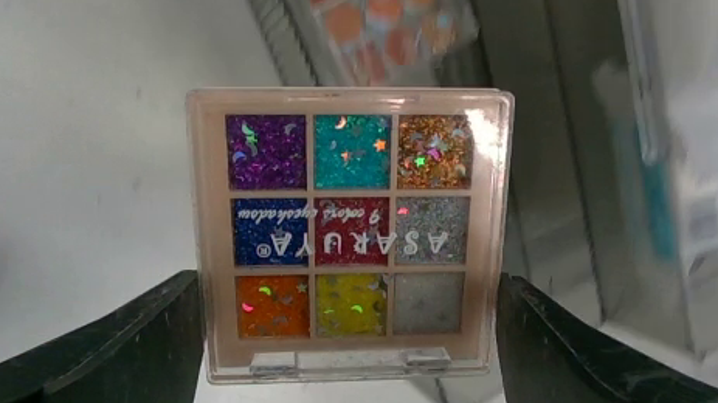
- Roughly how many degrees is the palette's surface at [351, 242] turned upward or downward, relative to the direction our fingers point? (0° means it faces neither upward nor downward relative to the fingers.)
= 37° upward.
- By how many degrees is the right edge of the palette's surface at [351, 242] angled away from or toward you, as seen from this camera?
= 3° away from me.
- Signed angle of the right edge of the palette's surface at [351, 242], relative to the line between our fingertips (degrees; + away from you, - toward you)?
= 6
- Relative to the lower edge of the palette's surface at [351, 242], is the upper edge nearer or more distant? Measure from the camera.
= Nearer.
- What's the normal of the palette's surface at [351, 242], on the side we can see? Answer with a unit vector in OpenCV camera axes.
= x=0.07, y=0.21, z=-0.97
